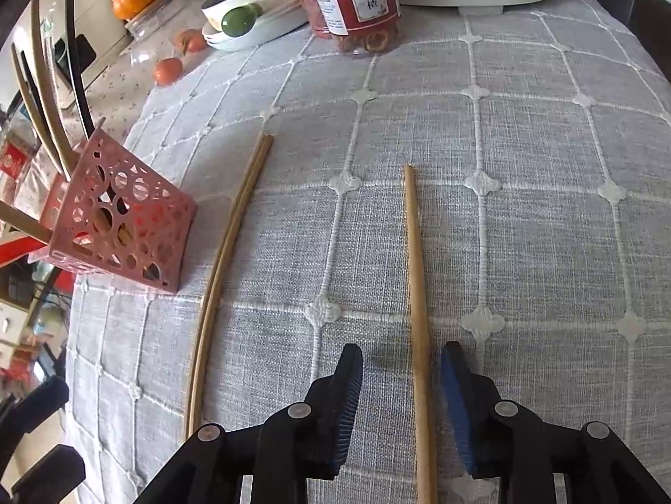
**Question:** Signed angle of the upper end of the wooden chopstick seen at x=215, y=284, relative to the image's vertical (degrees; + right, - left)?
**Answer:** 14

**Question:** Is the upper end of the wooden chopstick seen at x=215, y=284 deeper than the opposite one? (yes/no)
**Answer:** yes

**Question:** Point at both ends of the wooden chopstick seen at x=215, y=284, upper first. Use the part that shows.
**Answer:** x=270, y=135 and x=191, y=441

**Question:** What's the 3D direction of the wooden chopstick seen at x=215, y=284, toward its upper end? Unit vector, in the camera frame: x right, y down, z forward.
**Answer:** (0.21, -0.92, 0.32)

